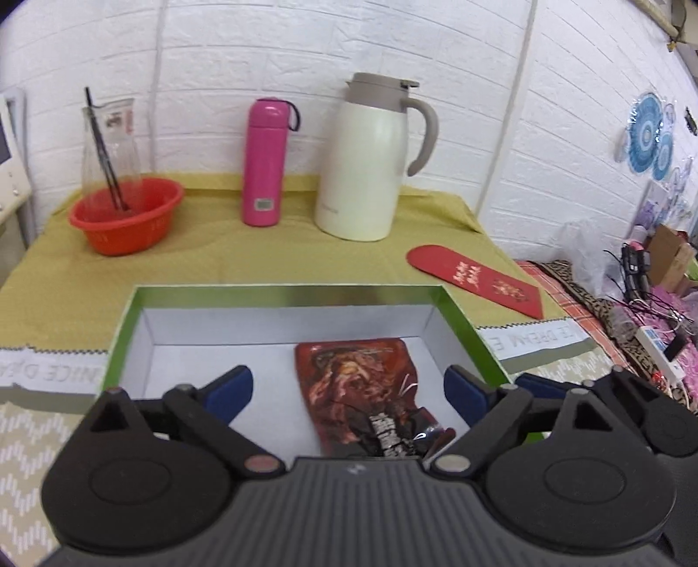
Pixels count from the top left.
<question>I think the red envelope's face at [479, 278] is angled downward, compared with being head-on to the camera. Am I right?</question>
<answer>no</answer>
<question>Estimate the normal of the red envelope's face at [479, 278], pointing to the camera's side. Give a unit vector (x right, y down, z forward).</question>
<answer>[0.16, -0.81, -0.57]</answer>
